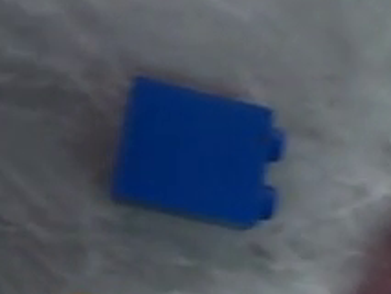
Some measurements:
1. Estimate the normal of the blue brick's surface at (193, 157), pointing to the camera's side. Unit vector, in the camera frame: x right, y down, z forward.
[0.13, -0.21, -0.97]
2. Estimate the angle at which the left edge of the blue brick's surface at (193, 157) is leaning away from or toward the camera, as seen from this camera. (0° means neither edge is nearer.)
Toward by 7°
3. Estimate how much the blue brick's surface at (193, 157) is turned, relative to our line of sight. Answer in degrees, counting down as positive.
-11
